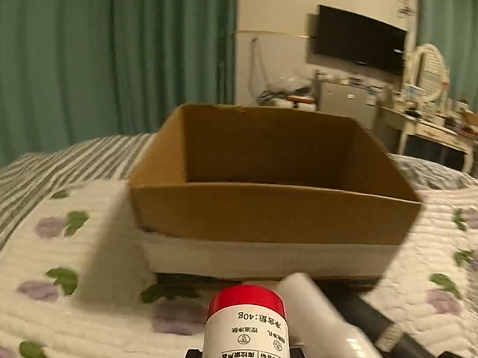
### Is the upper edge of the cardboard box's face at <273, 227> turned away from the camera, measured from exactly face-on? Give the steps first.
Normal (right, down, forward): x=0.02, y=0.48, z=-0.88
Result: nope

